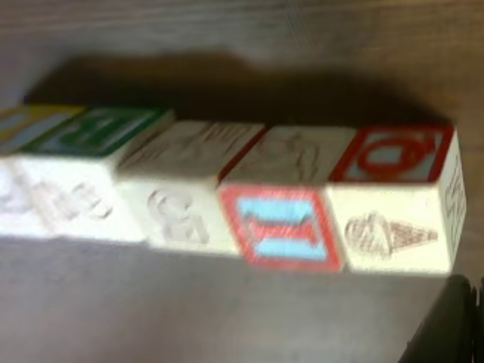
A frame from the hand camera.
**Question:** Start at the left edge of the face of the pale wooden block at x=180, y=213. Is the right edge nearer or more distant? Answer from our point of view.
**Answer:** nearer

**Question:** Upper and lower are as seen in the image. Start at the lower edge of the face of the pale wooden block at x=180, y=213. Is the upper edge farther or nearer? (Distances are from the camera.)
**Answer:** nearer

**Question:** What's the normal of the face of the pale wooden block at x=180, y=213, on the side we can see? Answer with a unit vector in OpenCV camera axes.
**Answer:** x=-0.47, y=0.58, z=-0.66

